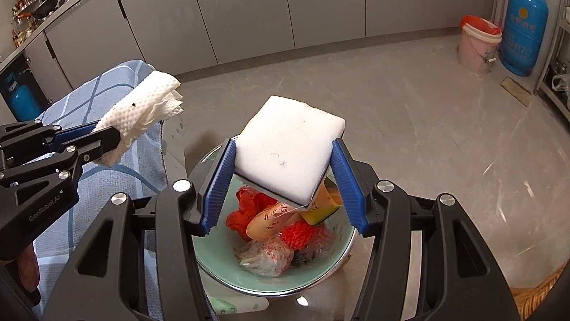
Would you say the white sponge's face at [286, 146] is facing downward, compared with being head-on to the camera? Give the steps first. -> Normal (right, down, forward): (-0.09, -0.42, -0.90)
Result: No
